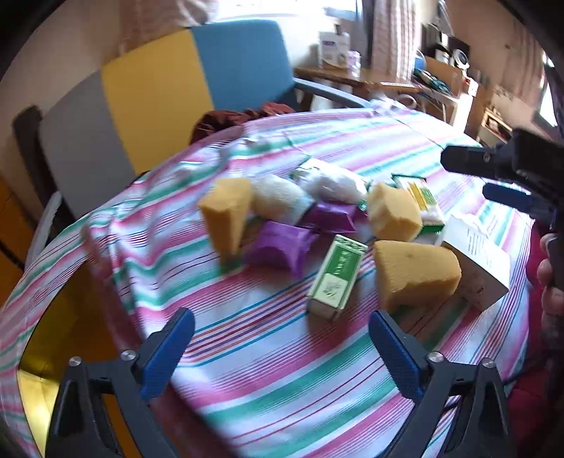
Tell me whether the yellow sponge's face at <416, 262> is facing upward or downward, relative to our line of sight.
Up
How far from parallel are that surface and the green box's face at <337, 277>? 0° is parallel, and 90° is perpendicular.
11°
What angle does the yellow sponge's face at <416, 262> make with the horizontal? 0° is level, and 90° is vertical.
10°
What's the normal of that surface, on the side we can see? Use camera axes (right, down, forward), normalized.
x=-0.17, y=-0.74, z=-0.65
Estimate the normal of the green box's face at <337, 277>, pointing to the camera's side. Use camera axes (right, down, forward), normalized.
x=-0.07, y=-0.63, z=-0.78
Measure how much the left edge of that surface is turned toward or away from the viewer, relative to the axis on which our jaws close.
5° away
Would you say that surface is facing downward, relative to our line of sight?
No
